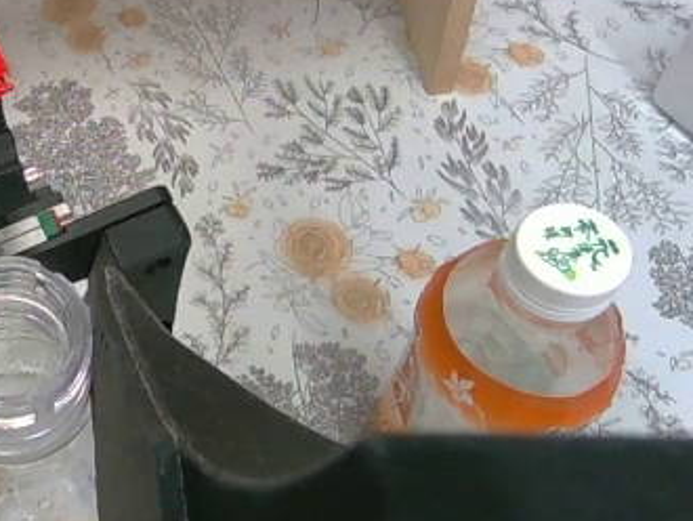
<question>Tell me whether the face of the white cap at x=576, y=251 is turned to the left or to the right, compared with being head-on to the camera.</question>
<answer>to the right</answer>
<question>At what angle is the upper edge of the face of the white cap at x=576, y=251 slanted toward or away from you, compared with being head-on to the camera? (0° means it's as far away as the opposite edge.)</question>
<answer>away from me by 25°</answer>
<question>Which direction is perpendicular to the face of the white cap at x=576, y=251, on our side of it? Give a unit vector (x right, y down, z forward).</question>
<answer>x=0.09, y=-0.39, z=-0.91</answer>
